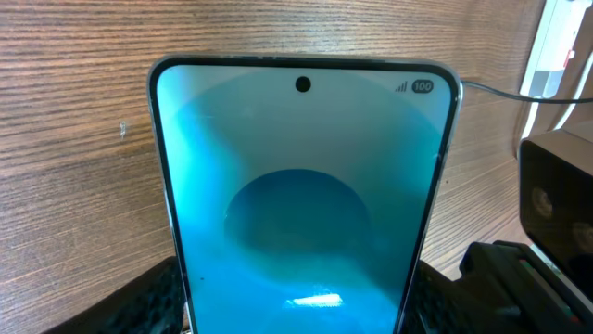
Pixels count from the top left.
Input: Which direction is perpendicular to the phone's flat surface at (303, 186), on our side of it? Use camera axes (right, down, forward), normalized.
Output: [-0.01, 0.35, -0.94]
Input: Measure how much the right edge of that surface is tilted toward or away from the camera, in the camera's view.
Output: away by 1°
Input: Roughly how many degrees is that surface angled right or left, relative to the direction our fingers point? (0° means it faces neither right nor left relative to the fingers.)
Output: 0°
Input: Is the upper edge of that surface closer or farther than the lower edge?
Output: closer
